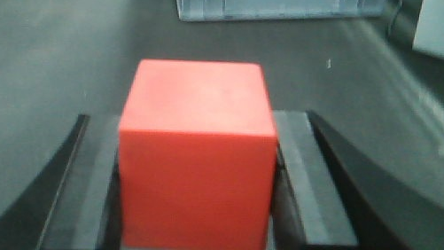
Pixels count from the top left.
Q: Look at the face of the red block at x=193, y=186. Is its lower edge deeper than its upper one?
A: yep
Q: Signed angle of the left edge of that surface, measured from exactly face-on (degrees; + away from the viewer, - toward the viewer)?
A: -1
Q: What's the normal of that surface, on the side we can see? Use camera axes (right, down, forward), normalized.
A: x=0.07, y=0.59, z=-0.80
